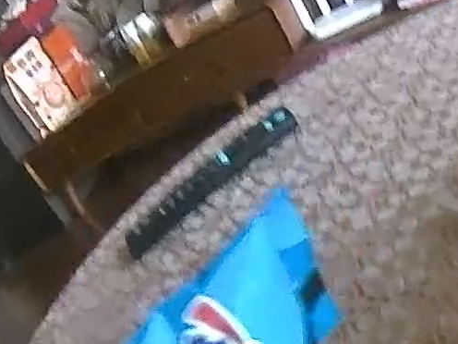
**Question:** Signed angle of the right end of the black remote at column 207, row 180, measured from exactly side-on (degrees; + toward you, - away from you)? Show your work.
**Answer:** Ends: right column 292, row 113; left column 127, row 252
Axis, left to right (right, down, forward): [0.80, -0.60, 0.01]
Result: 2

